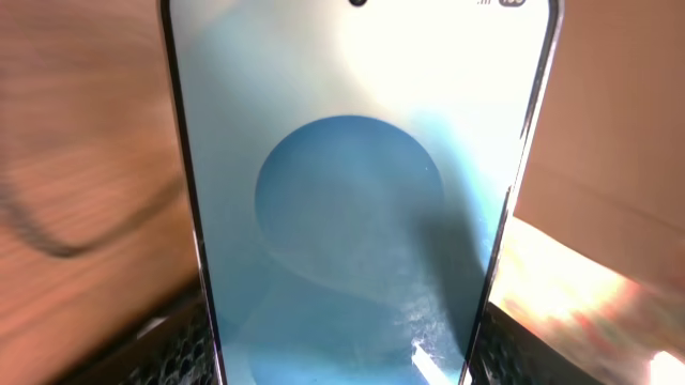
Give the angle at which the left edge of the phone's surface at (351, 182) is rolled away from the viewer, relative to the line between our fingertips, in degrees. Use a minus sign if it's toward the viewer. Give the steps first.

Normal (right, down, forward): x=-0.02, y=0.36, z=-0.93
Line between the fingertips: x=1.00, y=0.01, z=0.00
Result: 1

